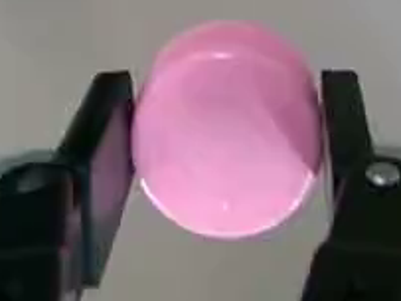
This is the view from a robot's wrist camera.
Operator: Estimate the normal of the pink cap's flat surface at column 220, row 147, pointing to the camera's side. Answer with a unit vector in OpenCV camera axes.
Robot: [-0.04, 0.38, -0.93]
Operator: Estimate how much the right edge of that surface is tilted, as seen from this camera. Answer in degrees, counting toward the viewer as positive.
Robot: 1
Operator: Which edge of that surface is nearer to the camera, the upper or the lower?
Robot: upper
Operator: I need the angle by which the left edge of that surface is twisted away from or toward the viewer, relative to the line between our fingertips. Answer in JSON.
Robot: {"direction": "toward", "degrees": 3}
